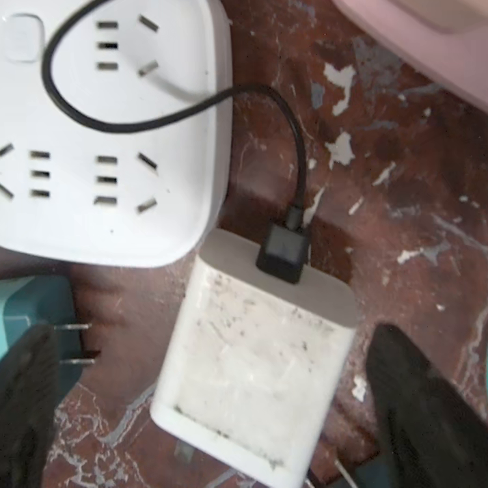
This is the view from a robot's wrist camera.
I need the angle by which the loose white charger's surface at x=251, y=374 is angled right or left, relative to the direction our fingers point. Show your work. Normal (right, down, forward): x=-0.15, y=0.34, z=-0.93
Fingers: x=-0.07, y=-0.71, z=0.70
Result: 15° left
